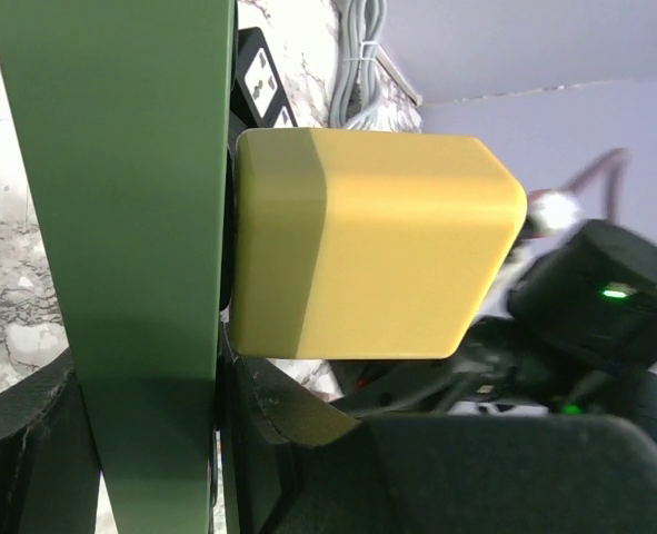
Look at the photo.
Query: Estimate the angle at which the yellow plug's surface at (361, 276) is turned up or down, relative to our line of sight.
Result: 42° down.
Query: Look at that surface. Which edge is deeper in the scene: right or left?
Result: Right.
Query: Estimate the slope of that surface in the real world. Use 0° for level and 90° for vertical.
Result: 60°.
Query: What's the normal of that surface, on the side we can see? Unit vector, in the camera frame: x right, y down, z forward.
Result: (0.20, 0.64, -0.75)
